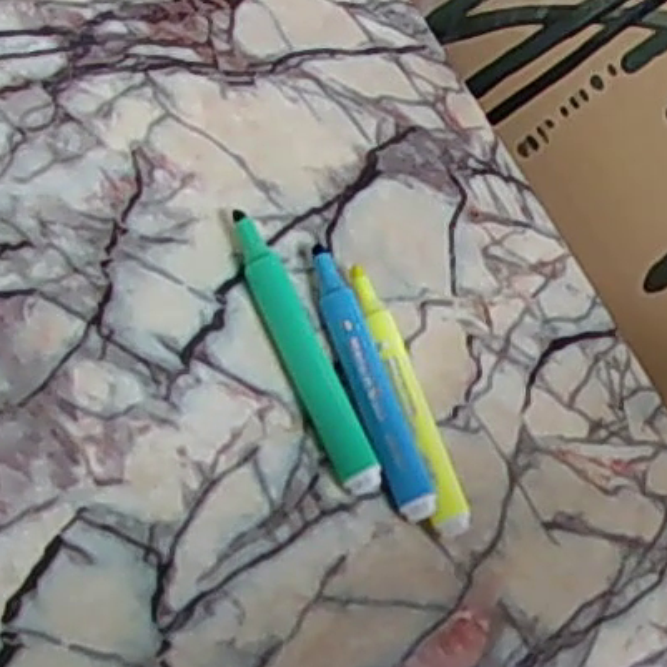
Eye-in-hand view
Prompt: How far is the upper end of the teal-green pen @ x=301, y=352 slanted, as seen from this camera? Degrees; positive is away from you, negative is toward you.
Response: 16

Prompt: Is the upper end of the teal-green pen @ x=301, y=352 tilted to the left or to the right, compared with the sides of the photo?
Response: to the left

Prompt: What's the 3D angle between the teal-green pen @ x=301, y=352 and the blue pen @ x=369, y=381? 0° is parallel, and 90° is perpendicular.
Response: 7 degrees

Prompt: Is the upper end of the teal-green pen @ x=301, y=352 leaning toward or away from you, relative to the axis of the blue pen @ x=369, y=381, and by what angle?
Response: toward me by 5 degrees

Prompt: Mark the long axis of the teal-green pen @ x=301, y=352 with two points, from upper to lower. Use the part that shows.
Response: x=236, y=210 and x=370, y=493

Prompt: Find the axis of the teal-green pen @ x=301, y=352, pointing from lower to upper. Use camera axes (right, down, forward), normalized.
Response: [-0.43, -0.86, 0.27]

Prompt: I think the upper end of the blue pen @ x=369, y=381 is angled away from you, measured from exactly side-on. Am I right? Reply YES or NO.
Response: YES

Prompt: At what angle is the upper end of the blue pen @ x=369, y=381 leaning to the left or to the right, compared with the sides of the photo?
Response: to the left by 22 degrees

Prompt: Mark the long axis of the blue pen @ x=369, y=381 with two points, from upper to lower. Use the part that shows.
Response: x=316, y=246 and x=425, y=517

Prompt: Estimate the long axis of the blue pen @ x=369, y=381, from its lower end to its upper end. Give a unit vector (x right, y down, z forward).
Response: [-0.35, -0.86, 0.36]

